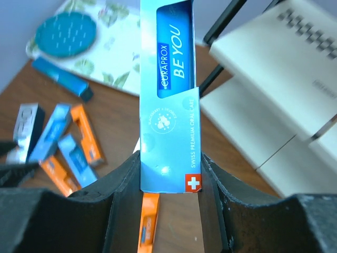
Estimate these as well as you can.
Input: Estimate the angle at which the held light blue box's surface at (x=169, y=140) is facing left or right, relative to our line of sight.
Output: Left by 2 degrees.
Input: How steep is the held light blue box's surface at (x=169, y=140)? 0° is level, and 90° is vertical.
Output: 15 degrees.
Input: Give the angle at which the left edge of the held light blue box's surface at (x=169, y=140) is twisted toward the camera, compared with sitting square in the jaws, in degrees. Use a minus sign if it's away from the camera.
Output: -1
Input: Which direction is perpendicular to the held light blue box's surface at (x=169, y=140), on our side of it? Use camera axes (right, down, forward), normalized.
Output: [-0.04, -0.12, -0.99]
